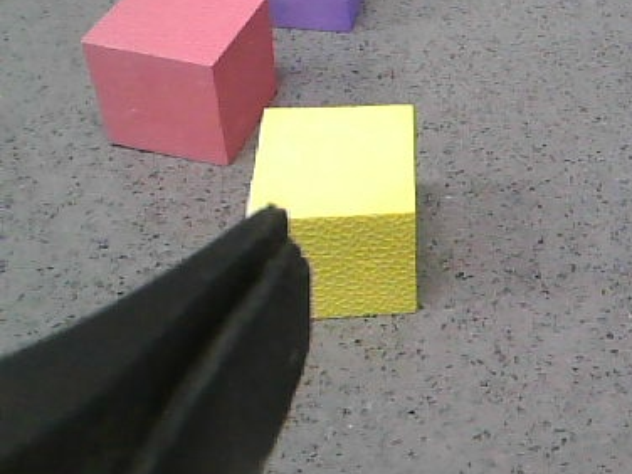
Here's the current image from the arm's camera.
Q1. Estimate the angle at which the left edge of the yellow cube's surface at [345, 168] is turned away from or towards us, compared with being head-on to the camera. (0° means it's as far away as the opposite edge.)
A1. away from us by 6°

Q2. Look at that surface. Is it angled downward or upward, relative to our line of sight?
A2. upward

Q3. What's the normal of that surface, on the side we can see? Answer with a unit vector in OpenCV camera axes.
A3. x=-0.10, y=-0.66, z=-0.75

